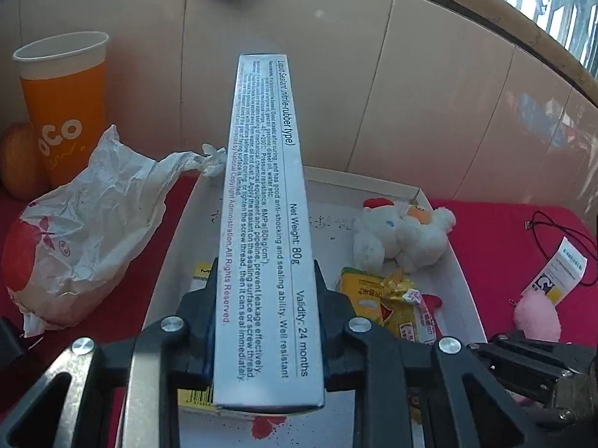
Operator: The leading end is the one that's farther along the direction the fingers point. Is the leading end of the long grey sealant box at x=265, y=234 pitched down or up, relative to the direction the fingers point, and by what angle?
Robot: 37 deg up
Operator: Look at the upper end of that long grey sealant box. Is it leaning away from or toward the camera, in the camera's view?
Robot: away
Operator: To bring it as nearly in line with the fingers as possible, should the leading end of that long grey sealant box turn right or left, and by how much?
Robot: turn it 2 deg right
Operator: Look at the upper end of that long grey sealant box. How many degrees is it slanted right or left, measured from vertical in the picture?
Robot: 2 deg left
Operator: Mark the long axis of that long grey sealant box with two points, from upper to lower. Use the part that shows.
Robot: x=260, y=54 and x=271, y=412
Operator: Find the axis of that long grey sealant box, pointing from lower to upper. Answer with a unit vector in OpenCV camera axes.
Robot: (-0.09, -0.85, 0.51)
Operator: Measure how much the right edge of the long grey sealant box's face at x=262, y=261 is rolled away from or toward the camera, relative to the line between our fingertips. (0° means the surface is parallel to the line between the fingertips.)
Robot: 1 deg toward
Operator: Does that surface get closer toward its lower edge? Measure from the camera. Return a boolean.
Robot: true
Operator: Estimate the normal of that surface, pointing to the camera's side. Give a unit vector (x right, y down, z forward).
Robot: (0.08, -0.52, -0.85)
